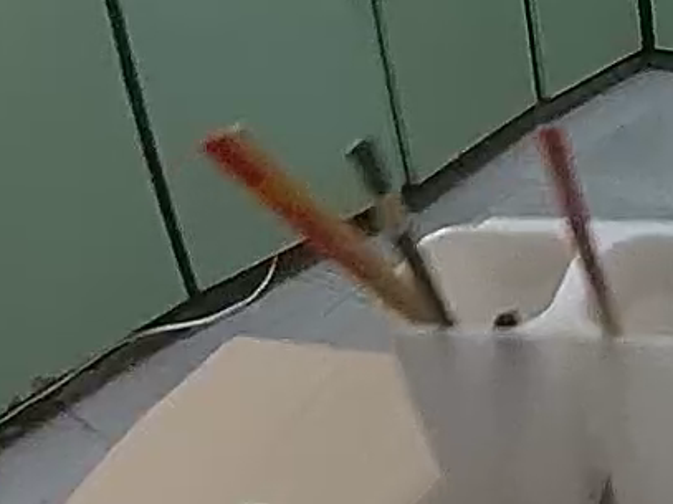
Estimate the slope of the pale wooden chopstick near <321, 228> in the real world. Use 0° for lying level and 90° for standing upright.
59 deg
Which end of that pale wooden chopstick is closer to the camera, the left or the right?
left
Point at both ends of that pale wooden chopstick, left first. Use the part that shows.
<214, 129> and <430, 324>
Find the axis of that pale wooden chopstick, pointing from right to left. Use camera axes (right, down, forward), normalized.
(-0.67, -0.58, -0.46)
